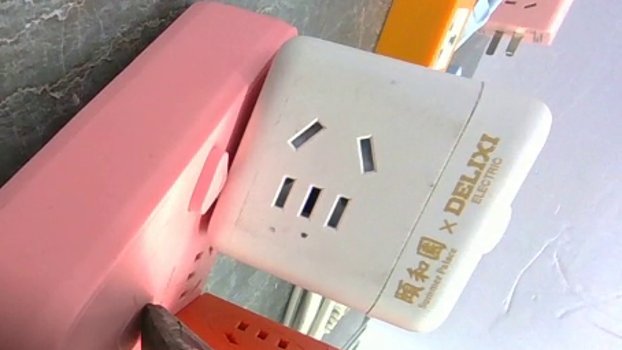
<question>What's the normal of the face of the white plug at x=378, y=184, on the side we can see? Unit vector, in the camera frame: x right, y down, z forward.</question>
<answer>[-0.10, 0.04, -0.99]</answer>
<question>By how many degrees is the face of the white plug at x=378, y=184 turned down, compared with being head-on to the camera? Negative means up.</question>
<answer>3</answer>
